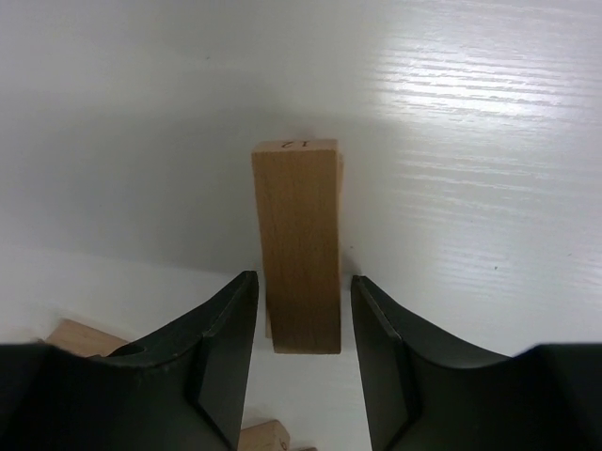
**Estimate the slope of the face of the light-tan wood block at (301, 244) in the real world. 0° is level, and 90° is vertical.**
2 degrees.

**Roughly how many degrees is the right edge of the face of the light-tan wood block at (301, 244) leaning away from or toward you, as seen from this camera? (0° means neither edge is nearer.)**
Toward by 3 degrees.

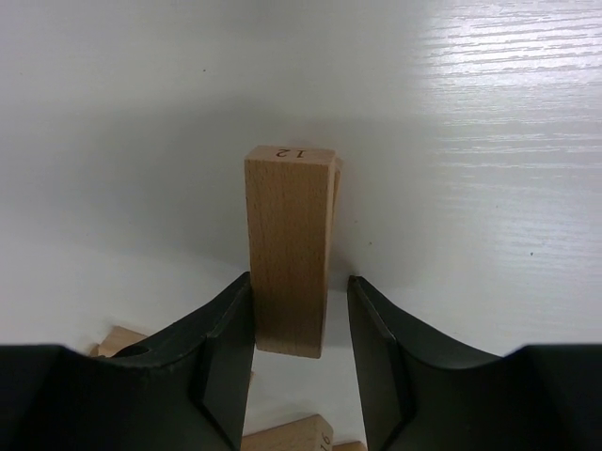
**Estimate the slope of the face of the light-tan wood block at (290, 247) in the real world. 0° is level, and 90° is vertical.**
2 degrees.

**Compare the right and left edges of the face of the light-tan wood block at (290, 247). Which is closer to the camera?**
Right.

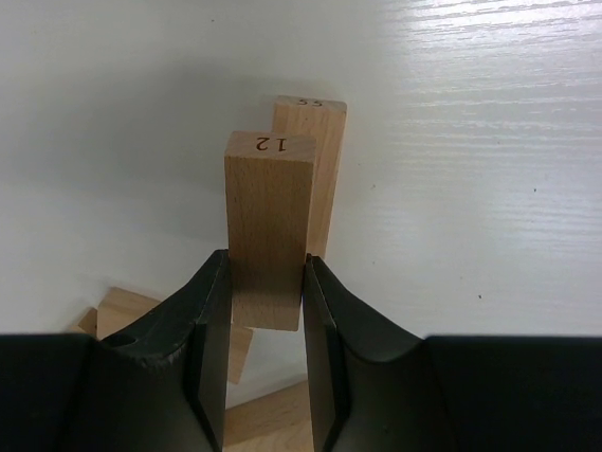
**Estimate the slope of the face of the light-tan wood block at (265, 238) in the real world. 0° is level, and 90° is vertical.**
12 degrees.

